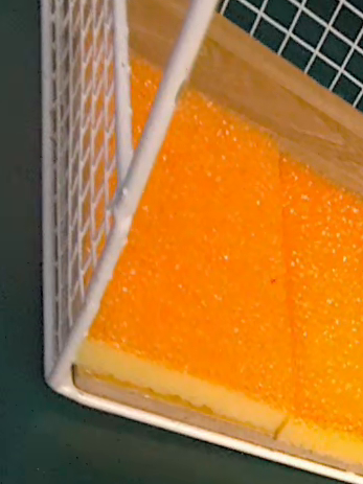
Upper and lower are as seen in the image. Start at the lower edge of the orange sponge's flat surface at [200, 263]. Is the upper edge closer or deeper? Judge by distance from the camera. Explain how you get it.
Normal (right, down, forward): x=0.37, y=-0.61, z=-0.70
Result: deeper

